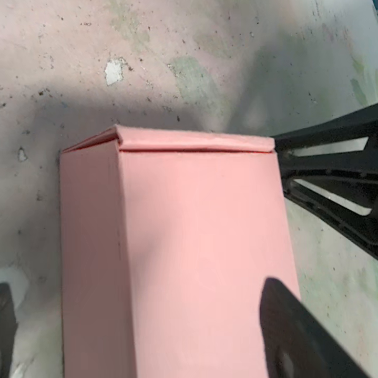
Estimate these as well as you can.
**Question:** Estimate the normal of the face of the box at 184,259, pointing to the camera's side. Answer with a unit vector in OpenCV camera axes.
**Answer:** (0.74, -0.08, -0.67)

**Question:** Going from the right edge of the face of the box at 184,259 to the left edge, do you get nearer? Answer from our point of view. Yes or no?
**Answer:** yes

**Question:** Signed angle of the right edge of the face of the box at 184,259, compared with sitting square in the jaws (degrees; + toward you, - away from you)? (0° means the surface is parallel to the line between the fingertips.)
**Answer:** -39

